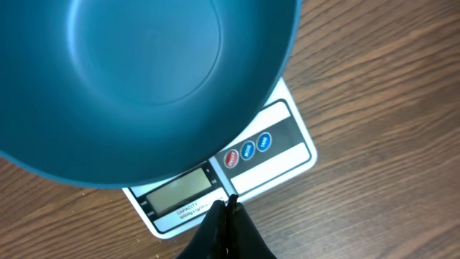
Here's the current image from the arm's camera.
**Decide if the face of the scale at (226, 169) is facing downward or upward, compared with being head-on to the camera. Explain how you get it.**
Normal (right, down, forward): (0.02, 0.18, -0.98)
Result: down

